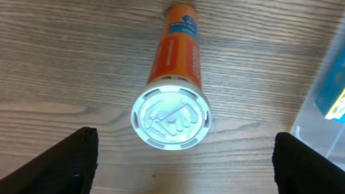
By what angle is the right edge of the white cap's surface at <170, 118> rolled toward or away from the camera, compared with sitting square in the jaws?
Toward by 2 degrees.

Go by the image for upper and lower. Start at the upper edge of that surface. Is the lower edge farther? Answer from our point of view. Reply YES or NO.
YES

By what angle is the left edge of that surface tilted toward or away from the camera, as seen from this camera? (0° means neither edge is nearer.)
Away by 6 degrees.

